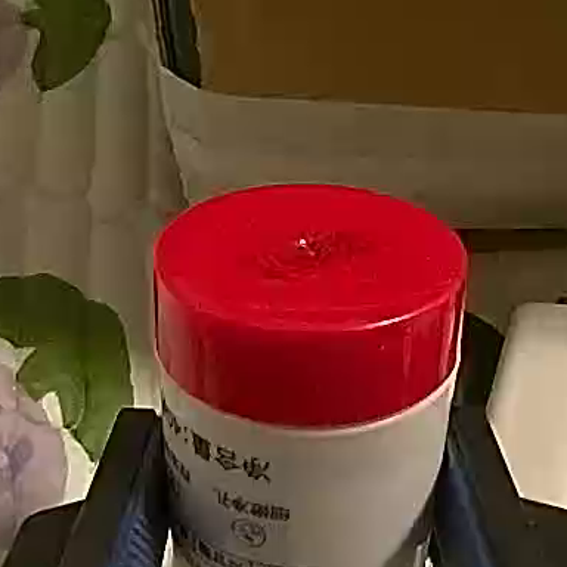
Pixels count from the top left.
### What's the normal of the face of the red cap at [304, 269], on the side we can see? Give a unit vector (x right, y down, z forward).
x=0.04, y=-0.83, z=-0.55

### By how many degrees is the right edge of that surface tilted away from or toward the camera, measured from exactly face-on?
6° away

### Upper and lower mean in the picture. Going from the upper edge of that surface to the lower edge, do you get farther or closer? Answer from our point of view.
Closer

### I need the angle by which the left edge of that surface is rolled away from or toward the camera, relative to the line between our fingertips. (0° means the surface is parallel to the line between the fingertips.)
2° toward

